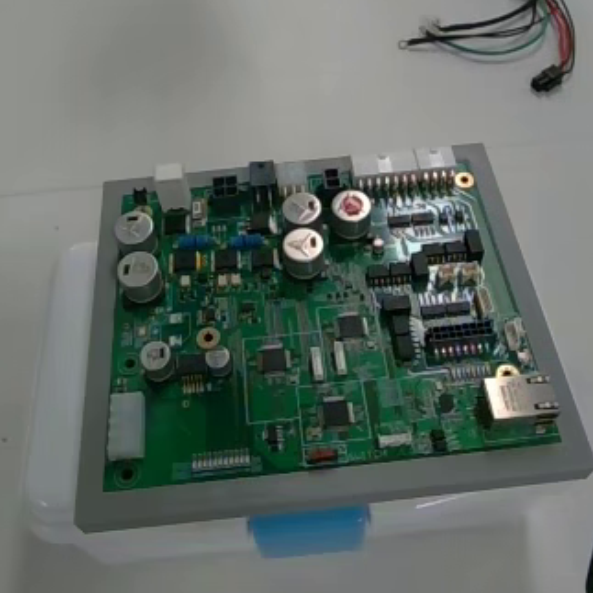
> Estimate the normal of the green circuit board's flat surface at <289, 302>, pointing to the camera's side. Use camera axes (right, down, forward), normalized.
x=-0.04, y=-0.48, z=-0.88
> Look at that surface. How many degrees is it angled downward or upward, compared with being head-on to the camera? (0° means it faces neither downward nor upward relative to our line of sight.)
28° upward
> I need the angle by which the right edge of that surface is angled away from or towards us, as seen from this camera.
3° towards us
